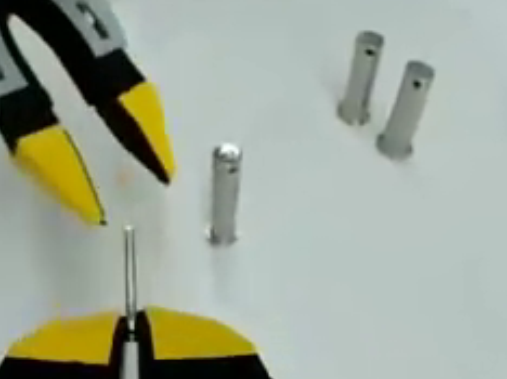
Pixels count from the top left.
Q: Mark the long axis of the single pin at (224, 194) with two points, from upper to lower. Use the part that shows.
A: (227, 143) and (220, 244)
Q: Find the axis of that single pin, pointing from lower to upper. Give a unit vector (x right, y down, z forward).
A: [0.08, -0.67, -0.74]
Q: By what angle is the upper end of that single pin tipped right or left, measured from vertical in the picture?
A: right by 4 degrees
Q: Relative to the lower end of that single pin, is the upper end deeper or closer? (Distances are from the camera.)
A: closer
